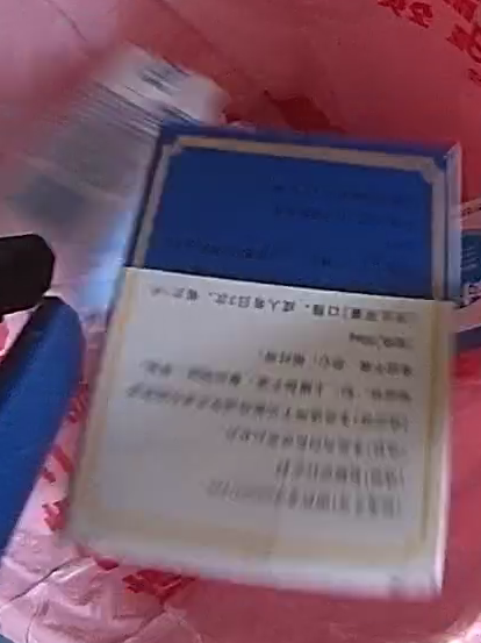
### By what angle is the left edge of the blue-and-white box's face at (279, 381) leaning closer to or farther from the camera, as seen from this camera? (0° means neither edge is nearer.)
farther by 8 degrees

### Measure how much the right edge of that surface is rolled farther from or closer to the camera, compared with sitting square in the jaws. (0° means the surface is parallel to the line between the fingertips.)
closer by 7 degrees

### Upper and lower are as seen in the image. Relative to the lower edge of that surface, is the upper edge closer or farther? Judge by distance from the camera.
farther

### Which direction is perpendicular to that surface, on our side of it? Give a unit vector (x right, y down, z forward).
x=-0.18, y=-0.23, z=-0.96

